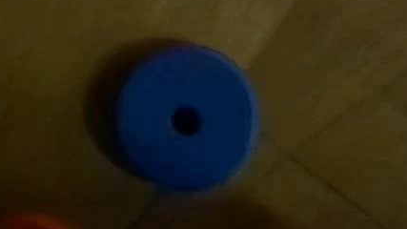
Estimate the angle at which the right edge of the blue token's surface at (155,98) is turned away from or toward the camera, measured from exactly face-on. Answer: 5 degrees toward the camera
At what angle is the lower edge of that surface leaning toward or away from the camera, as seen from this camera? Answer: 4 degrees away from the camera
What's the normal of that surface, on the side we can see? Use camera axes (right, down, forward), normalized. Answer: (-0.03, 0.08, -1.00)
